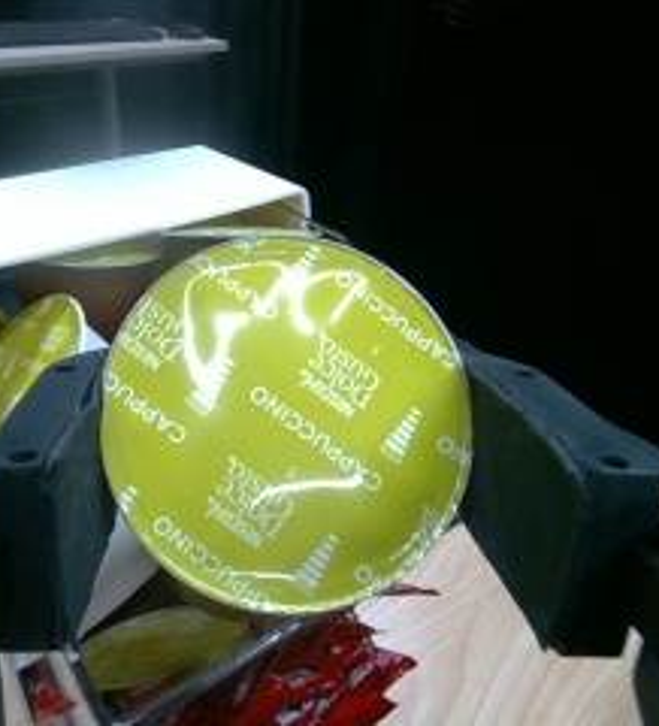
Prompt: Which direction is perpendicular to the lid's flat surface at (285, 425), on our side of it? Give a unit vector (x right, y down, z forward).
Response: [0.19, -0.20, -0.96]

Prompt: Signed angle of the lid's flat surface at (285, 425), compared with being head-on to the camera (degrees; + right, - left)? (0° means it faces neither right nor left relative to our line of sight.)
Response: 8

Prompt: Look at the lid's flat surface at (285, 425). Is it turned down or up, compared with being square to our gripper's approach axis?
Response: Up.

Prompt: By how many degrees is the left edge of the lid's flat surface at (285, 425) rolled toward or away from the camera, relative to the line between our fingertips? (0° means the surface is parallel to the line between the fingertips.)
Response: Toward by 2 degrees.

